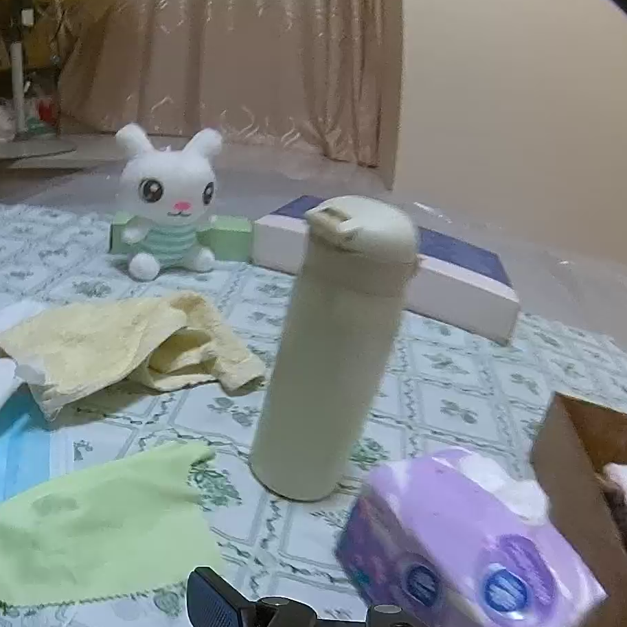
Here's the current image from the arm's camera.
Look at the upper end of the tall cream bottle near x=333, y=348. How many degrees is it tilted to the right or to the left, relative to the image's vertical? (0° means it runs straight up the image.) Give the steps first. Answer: Ends: upper x=365, y=197; lower x=287, y=498
Result: to the right by 15°
